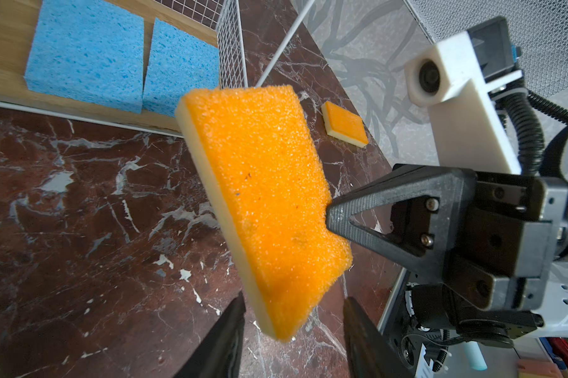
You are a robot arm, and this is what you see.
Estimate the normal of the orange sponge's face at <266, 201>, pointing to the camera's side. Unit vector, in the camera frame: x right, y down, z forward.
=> x=0.60, y=-0.18, z=-0.78
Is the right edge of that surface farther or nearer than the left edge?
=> farther
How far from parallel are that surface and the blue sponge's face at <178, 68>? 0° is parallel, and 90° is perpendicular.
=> 13 deg
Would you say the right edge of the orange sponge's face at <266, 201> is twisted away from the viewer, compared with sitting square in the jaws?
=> yes
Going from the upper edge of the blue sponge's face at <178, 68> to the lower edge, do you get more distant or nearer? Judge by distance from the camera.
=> nearer
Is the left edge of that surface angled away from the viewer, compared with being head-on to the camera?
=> no
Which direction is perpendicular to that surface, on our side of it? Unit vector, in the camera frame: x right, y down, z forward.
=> x=0.53, y=-0.39, z=-0.75
